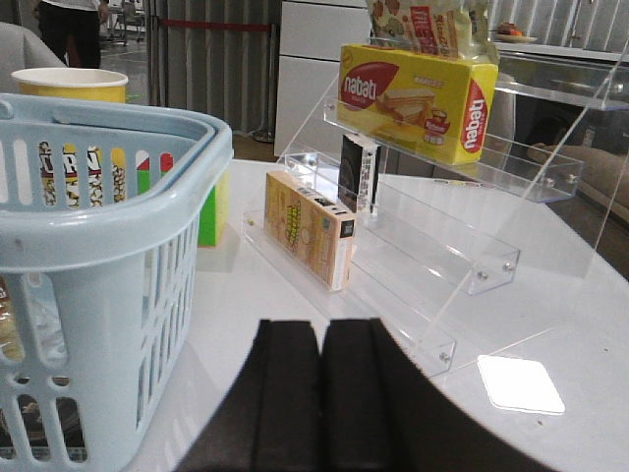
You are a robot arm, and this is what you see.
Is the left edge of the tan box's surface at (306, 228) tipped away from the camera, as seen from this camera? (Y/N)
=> Y
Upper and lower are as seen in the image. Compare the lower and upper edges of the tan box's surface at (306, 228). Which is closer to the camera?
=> upper
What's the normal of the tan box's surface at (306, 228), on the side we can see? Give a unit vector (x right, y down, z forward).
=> [-0.84, 0.14, -0.53]
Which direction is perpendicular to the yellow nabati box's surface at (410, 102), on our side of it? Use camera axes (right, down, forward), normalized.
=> [-0.83, 0.20, -0.52]
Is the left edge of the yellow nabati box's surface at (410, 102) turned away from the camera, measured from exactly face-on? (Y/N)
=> Y
